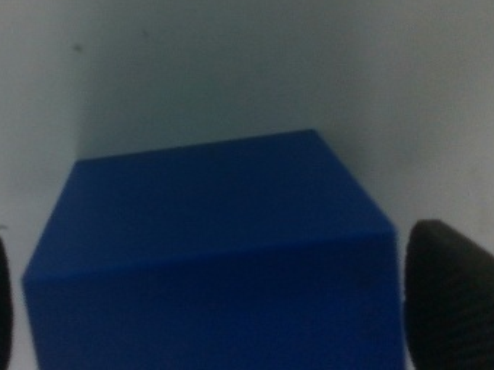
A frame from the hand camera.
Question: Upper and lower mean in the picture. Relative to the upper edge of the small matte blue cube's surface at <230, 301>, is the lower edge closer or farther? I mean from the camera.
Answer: farther

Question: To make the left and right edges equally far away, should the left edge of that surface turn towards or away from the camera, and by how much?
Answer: turn it 6° away from the camera

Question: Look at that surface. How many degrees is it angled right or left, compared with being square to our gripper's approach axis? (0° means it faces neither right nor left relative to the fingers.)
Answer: 2° right

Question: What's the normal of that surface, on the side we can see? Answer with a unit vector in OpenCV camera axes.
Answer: [0.12, 0.27, -0.96]

